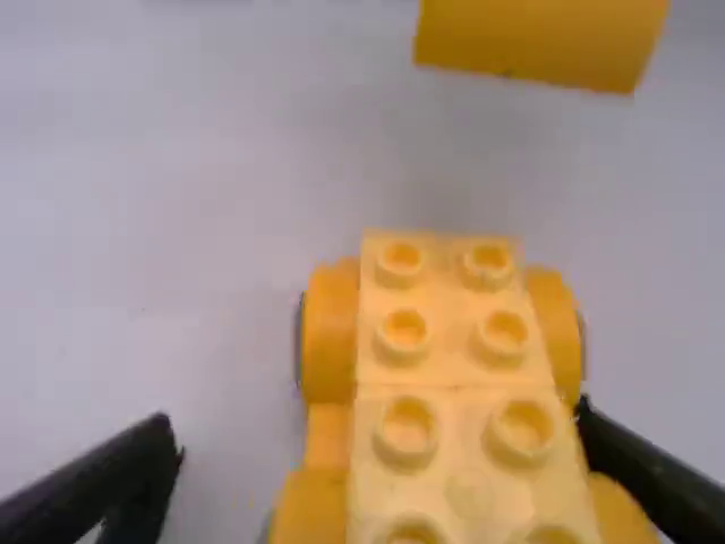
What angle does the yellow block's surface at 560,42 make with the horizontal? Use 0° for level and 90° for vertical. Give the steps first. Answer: Normal (right, down, forward): x=-0.09, y=0.66, z=-0.74
Up: x=-0.02, y=-0.68, z=-0.74
Result: 84 deg
